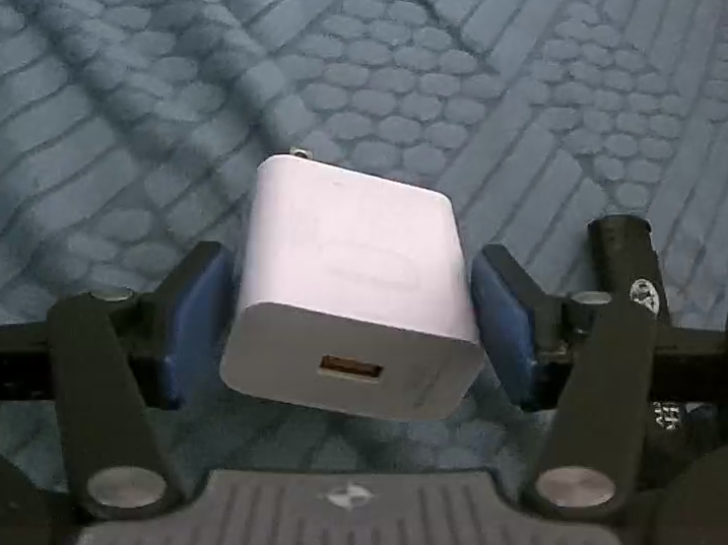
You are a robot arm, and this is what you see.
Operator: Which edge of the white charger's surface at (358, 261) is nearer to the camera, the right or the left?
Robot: the left edge
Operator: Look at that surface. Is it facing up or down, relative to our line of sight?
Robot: up
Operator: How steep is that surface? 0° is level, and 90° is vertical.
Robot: 25°
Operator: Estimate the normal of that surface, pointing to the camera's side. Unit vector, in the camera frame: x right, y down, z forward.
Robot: (0.30, -0.66, -0.69)
